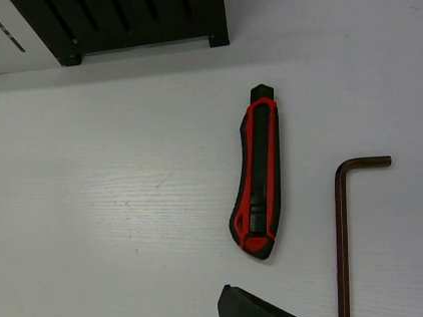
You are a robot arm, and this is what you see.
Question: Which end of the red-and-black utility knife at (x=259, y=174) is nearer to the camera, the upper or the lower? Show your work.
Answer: Ends: upper (x=265, y=84); lower (x=253, y=258)
Axis, lower to upper (right, down, forward): [0.06, -0.92, 0.39]
Result: the lower end

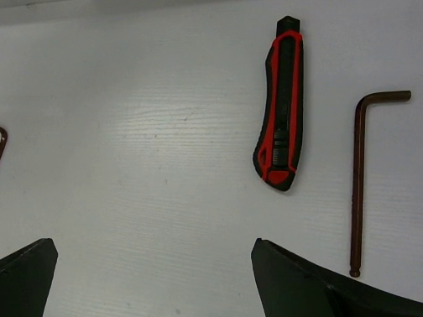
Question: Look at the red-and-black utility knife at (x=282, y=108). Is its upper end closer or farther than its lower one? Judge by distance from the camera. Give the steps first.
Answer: Ends: upper (x=288, y=16); lower (x=277, y=190)
Axis, lower to upper (right, down, forward): [0.07, -0.98, 0.19]
Result: farther

